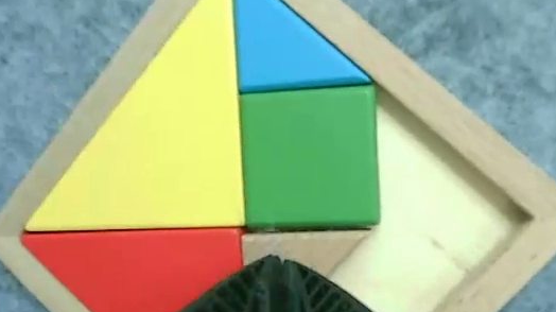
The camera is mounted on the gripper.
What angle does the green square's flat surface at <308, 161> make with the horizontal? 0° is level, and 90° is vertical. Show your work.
Normal (right, down, forward): (-0.24, -0.01, -0.97)
Up: (-0.26, 0.00, -0.97)
Result: 1 degree

